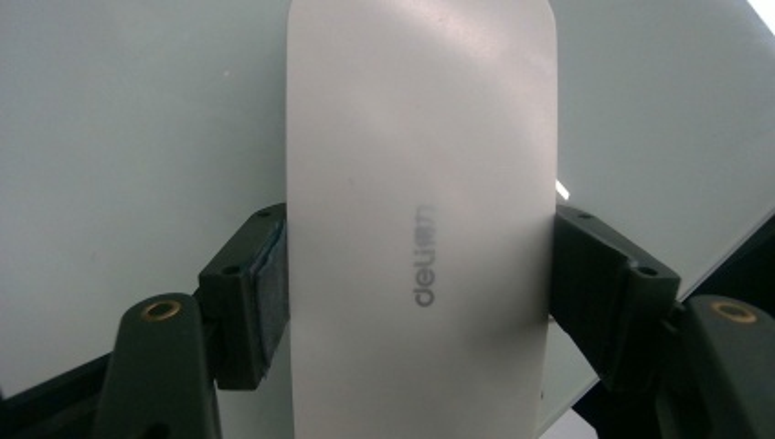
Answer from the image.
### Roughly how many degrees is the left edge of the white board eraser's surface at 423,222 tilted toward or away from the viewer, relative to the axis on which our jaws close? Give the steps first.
Normal (right, down, forward): x=0.04, y=0.09, z=-0.99
Line between the fingertips: x=1.00, y=0.01, z=0.01
Result: toward the viewer by 2°

